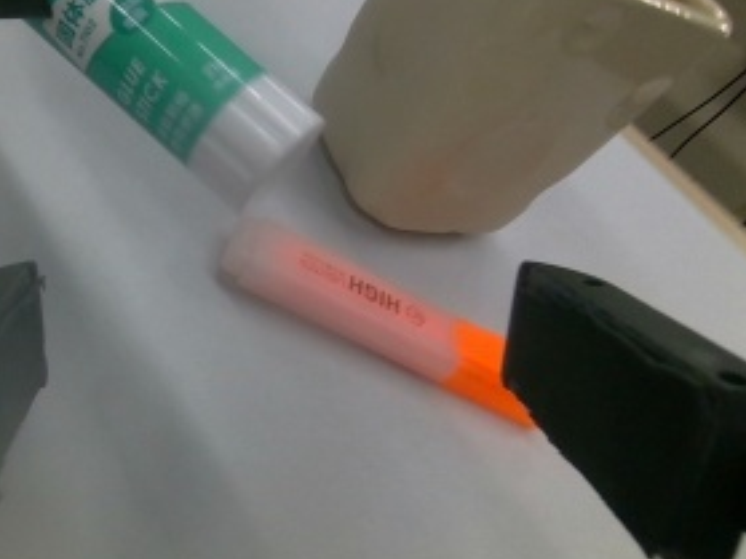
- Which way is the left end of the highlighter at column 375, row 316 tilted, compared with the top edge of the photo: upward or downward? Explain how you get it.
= Ends: left column 229, row 238; right column 545, row 407
Result: Up
